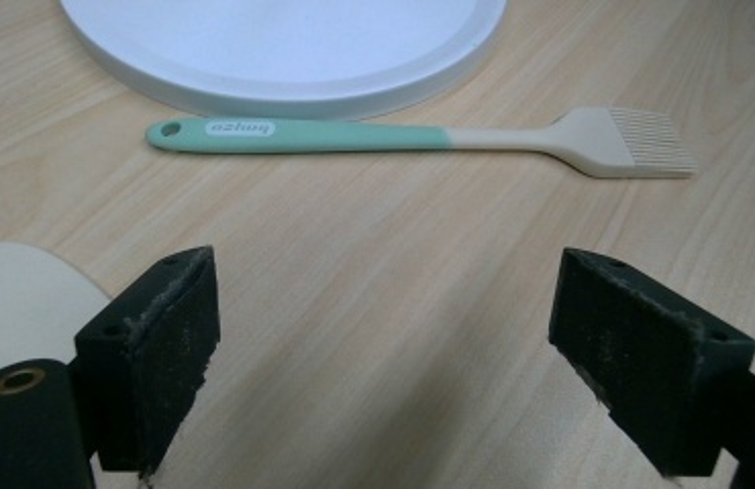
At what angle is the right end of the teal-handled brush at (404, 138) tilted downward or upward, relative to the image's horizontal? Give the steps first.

Ends: right (700, 143); left (147, 135)
Result: Downward by 1°

